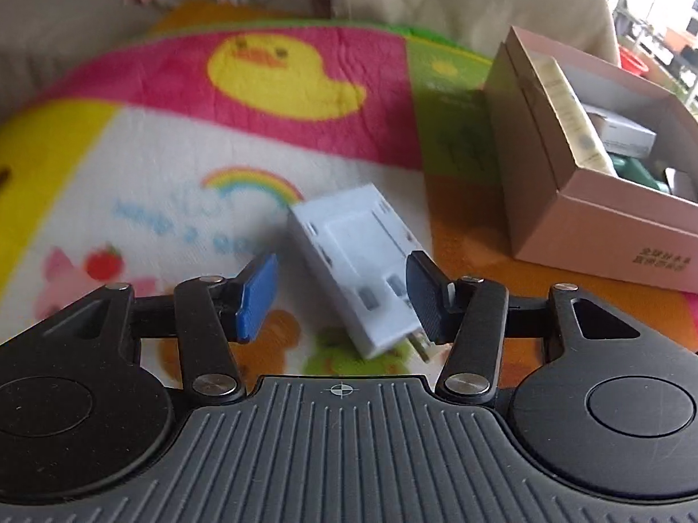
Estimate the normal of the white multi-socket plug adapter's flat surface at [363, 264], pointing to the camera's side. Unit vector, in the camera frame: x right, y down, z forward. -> (0.24, -0.55, -0.80)
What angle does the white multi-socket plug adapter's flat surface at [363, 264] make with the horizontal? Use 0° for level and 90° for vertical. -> 3°
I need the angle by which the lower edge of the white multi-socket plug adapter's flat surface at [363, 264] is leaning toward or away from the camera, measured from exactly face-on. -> 34° toward
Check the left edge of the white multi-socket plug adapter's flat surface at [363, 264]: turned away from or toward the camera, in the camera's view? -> toward
